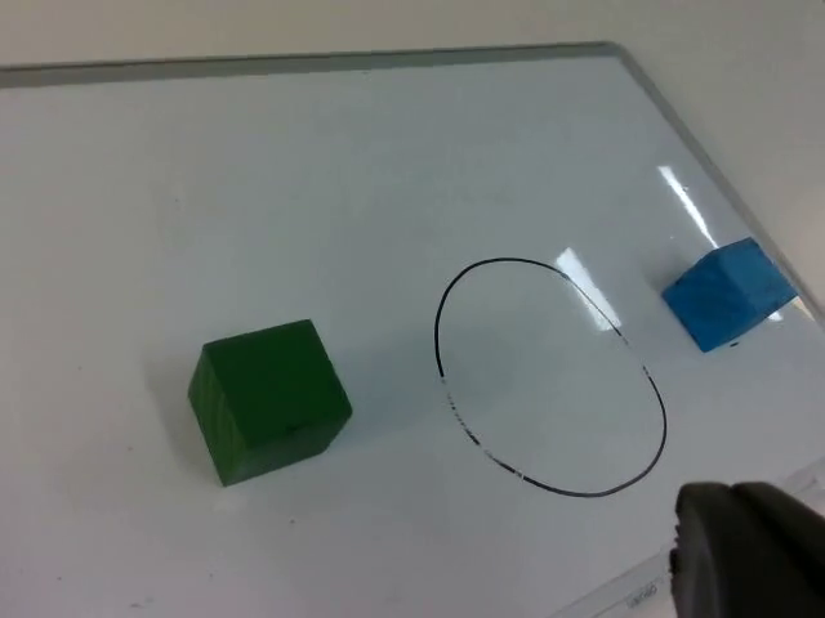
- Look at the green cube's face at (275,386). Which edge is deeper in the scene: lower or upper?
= upper
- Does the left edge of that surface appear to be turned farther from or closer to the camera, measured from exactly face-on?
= closer
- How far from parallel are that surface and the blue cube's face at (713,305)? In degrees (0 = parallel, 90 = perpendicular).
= 86 deg
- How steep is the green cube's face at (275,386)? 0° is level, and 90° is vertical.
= 4 deg
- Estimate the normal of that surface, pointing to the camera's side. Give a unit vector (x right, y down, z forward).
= (0.36, -0.50, -0.79)
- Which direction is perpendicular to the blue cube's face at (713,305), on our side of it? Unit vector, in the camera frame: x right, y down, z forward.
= (-0.77, 0.23, -0.60)
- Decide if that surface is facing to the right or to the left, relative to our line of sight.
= left
